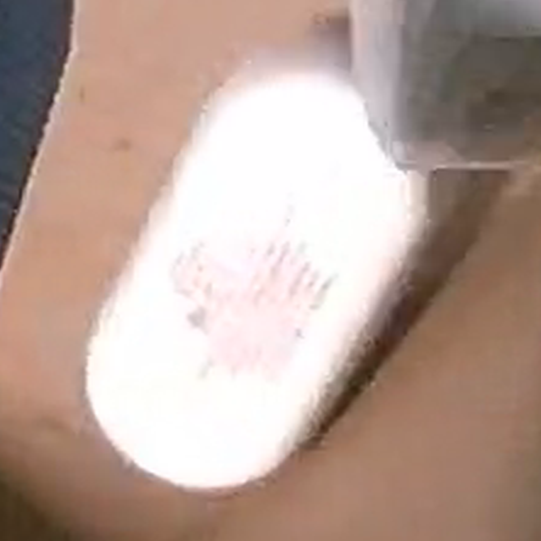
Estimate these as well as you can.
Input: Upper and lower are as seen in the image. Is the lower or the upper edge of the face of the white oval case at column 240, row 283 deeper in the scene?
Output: The lower edge.
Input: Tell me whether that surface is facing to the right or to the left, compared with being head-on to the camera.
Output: To the left.
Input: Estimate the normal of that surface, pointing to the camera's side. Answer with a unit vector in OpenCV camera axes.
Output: (-0.25, 0.32, -0.91)
